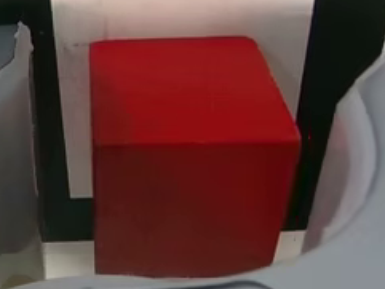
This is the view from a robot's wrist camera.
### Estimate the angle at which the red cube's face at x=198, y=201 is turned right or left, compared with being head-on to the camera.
right by 11°

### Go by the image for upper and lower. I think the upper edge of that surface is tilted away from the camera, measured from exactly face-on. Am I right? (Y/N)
N

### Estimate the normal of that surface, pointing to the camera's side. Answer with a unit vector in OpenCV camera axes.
x=0.15, y=0.58, z=-0.80

